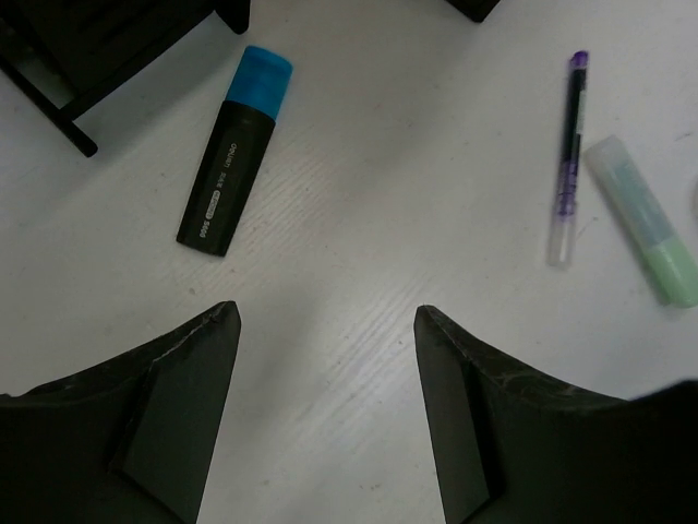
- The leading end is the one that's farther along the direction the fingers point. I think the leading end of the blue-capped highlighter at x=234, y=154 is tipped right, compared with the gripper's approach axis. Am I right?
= yes
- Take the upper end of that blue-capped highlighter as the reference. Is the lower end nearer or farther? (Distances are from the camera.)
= nearer
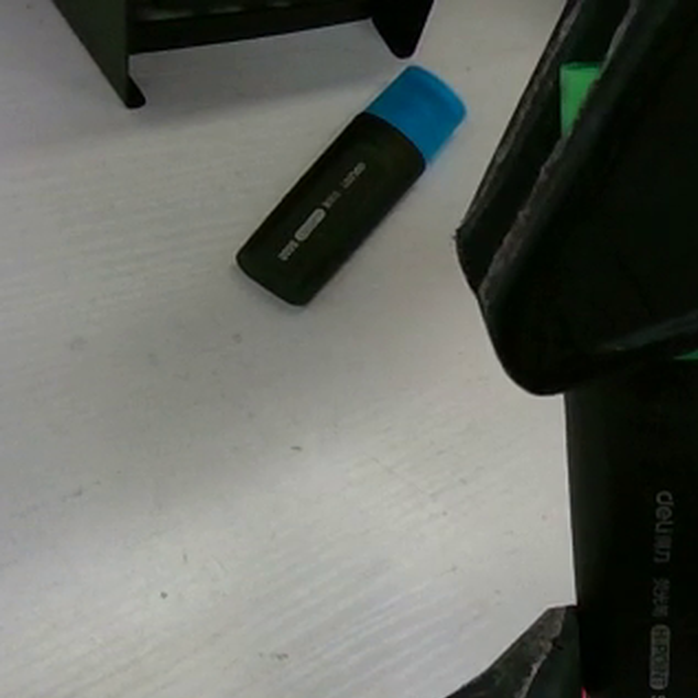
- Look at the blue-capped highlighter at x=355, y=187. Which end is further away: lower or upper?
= upper
